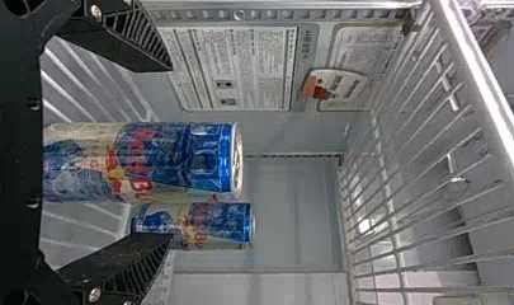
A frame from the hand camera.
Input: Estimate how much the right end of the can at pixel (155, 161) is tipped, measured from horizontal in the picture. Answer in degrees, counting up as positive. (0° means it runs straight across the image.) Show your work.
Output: Ends: right (242, 158); left (43, 165)
Result: 2
